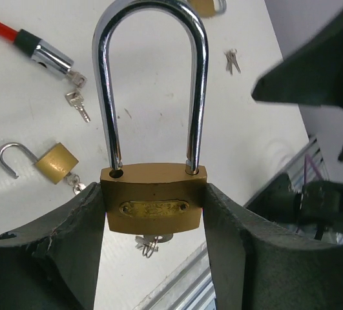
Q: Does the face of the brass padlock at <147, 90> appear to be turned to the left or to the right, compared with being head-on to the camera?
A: to the right
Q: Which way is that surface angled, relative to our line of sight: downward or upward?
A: upward
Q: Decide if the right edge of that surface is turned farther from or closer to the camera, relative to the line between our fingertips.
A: farther from the camera
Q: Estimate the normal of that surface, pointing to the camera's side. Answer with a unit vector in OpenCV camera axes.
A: x=0.62, y=-0.11, z=-0.77
